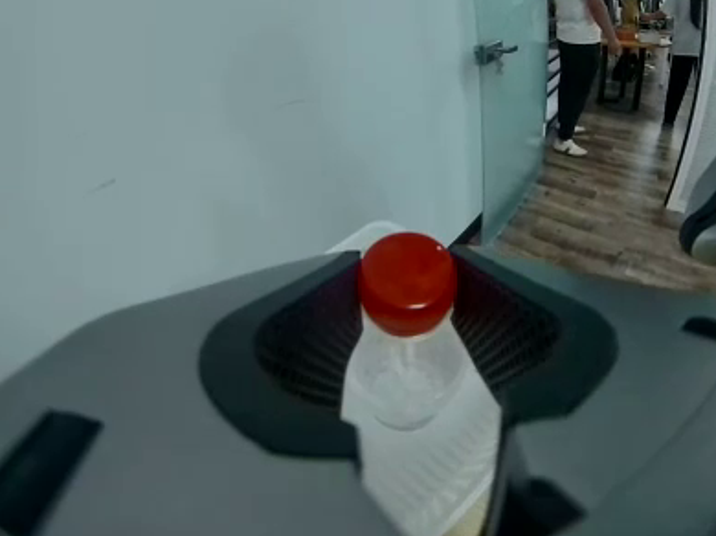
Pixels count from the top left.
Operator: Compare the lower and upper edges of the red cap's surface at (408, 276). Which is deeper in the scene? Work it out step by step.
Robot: Normal (right, down, forward): [-0.14, -0.34, -0.93]
Result: the upper edge
